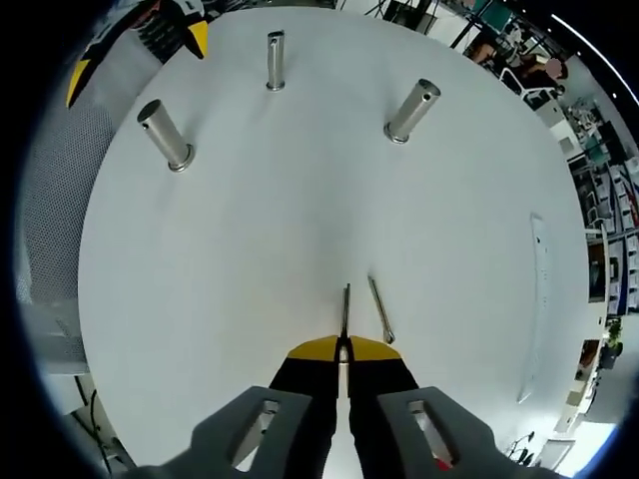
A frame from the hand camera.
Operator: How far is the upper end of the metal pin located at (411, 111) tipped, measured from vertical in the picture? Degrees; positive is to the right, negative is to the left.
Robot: 35
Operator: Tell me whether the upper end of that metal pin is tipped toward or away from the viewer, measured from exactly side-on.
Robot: Toward the viewer.
